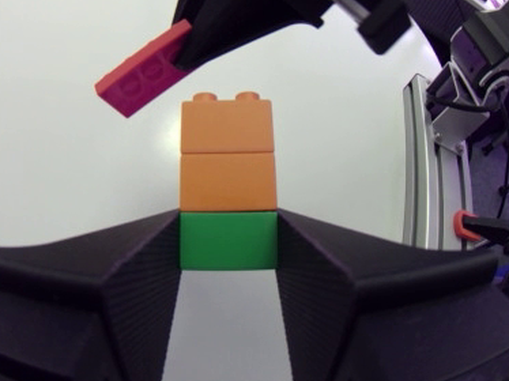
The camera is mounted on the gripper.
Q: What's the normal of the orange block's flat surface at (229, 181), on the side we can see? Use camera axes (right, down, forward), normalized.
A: [0.08, -0.10, -0.99]
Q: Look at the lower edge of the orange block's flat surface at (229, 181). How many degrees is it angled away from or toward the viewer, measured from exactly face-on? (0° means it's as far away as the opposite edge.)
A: toward by 7°
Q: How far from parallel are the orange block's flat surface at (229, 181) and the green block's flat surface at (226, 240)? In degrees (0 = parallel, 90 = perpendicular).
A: 3°
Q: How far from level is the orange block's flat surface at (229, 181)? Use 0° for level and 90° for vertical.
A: 20°
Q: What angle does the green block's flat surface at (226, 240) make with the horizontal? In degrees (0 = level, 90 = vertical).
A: 22°
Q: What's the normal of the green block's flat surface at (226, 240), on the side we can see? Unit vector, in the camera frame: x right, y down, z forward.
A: [0.07, -0.05, -1.00]
